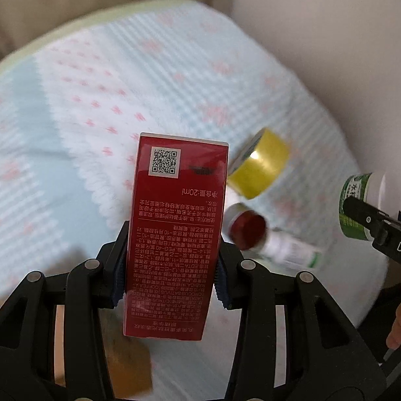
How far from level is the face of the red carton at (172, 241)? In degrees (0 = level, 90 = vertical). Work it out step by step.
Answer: Normal (right, down, forward): (0.16, 0.02, -0.99)
Up: (0.23, -0.18, -0.96)
Result: 12°
